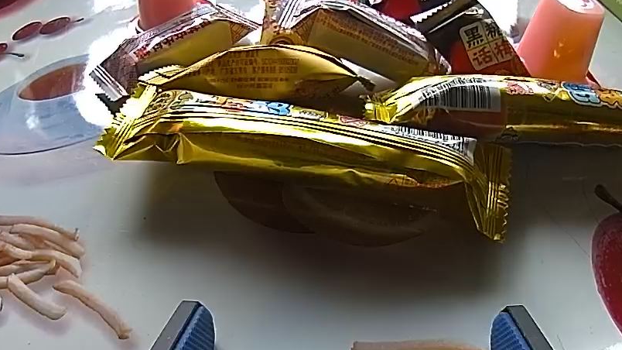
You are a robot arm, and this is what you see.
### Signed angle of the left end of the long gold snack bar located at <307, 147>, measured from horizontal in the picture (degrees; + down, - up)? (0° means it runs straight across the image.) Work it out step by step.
Ends: left <100, 117>; right <514, 182>
Result: -9

